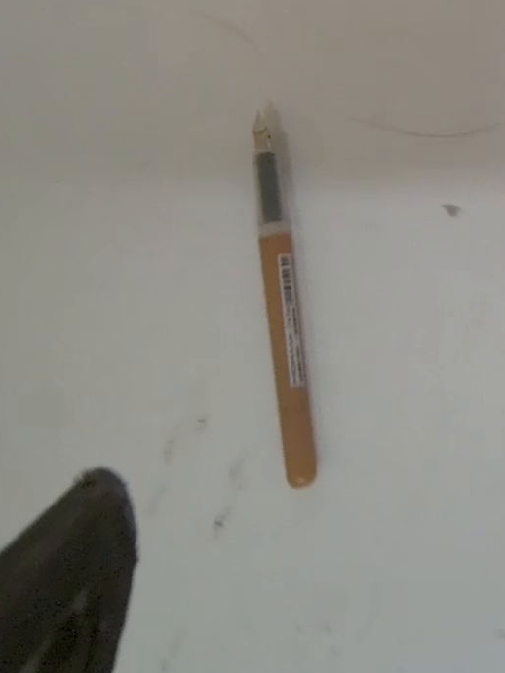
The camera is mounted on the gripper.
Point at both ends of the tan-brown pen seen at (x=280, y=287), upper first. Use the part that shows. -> (x=261, y=106) and (x=302, y=486)
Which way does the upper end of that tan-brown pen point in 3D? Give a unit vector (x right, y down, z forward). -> x=-0.14, y=-0.99, z=0.07
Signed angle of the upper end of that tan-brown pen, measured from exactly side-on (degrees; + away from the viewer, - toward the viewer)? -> 8
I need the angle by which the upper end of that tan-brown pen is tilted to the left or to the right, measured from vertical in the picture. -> To the left by 6°.
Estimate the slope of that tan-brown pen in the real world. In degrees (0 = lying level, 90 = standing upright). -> 1°.
